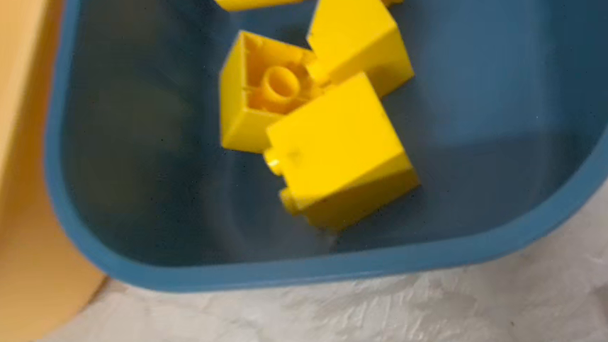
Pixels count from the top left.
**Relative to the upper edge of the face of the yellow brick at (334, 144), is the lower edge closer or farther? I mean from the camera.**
closer

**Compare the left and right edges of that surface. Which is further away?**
the left edge

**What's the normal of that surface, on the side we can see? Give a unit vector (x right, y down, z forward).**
[-0.38, -0.31, -0.87]

